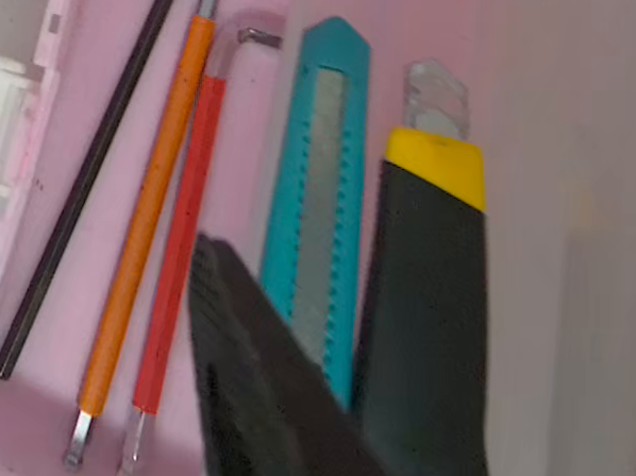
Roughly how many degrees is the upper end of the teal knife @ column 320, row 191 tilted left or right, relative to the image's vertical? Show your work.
Ends: upper column 331, row 16; lower column 307, row 393
Result: 4 degrees right.
